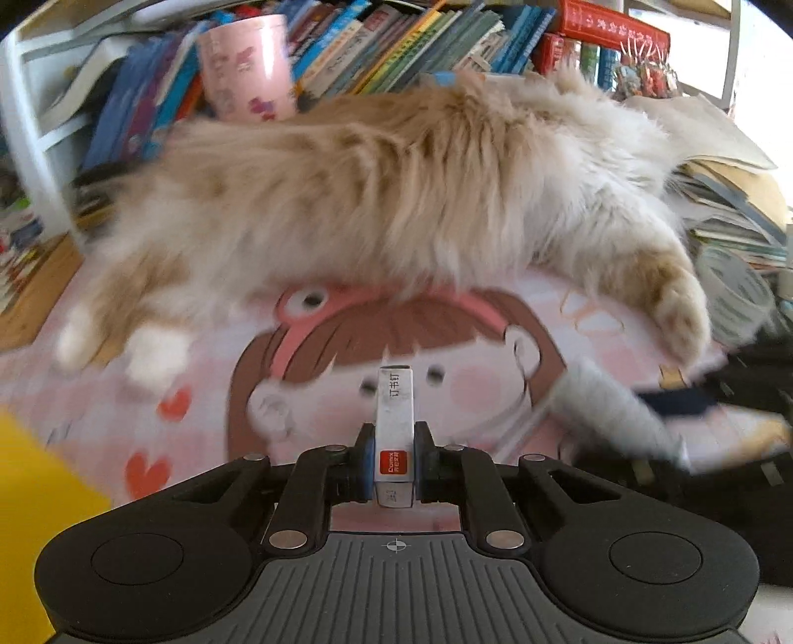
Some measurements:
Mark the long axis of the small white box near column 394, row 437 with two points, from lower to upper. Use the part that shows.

column 390, row 507 and column 398, row 366

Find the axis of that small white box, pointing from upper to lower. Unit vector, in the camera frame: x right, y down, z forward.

(-0.04, 0.60, -0.80)

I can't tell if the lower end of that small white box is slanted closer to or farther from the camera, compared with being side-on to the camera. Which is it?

closer to the camera

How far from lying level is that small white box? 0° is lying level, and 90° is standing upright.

9°

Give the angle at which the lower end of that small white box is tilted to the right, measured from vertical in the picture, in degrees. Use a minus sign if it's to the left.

-3

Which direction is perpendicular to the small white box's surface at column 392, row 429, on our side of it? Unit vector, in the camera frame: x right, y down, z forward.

(0.01, -0.81, -0.59)

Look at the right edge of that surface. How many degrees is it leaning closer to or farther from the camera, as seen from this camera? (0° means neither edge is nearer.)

0°

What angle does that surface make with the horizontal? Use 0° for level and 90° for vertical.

10°

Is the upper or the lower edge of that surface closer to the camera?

the lower edge

